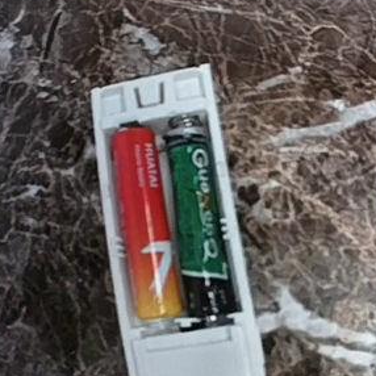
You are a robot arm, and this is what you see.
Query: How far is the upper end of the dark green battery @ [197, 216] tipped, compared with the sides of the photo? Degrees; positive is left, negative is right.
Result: 8
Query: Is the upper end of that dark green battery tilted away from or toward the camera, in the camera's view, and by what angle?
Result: 8 degrees away
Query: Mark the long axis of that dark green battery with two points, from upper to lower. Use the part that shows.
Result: [183, 115] and [211, 316]
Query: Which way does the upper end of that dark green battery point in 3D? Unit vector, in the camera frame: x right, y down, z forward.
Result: [-0.13, -0.97, 0.20]
